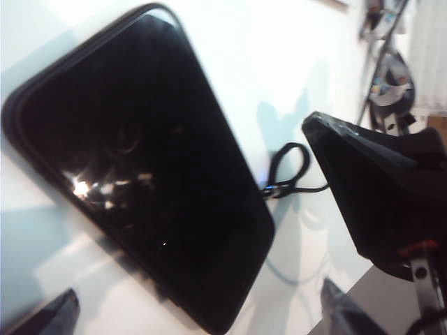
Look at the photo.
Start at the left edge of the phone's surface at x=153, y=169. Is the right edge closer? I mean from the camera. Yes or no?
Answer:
no
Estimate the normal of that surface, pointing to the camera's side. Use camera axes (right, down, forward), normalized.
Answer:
[0.78, 0.14, -0.60]
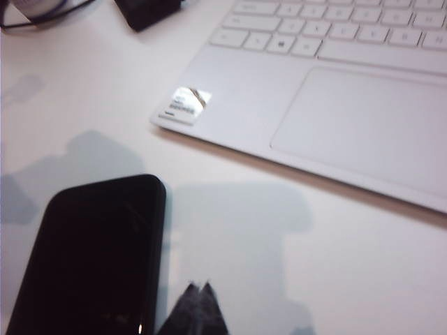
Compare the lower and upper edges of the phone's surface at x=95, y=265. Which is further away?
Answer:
upper
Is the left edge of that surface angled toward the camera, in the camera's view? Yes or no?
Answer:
no
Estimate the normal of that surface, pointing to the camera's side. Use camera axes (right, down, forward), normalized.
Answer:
[-0.29, -0.51, -0.81]
